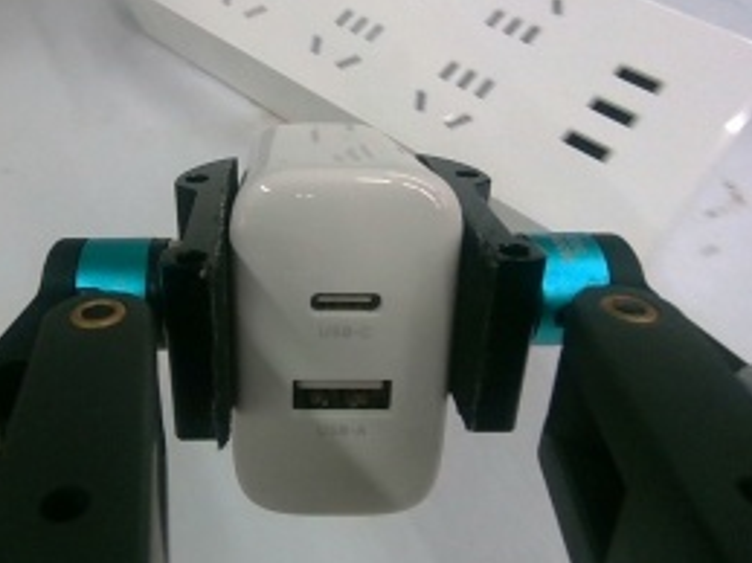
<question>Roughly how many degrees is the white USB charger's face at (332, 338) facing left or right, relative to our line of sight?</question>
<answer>2° right</answer>
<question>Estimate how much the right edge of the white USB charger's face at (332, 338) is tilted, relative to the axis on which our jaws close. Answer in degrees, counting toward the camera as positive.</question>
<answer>3</answer>
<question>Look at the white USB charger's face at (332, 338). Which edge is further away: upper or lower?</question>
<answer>Lower</answer>
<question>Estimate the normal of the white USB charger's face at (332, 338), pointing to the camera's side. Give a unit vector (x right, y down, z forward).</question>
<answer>[0.10, 0.31, -0.94]</answer>
